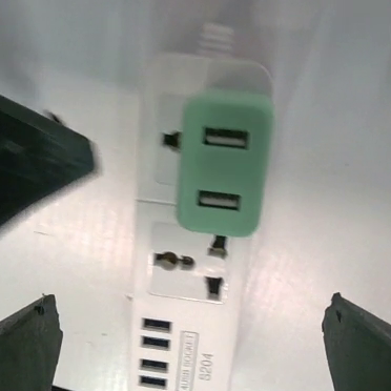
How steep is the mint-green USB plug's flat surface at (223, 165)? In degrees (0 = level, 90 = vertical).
2°.
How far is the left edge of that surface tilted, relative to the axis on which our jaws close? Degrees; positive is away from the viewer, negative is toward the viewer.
6
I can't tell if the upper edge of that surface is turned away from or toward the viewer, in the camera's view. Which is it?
Toward.
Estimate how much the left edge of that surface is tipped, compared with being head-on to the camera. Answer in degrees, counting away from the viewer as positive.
2
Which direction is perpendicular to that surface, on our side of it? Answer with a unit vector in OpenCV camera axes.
[-0.10, 0.27, -0.96]
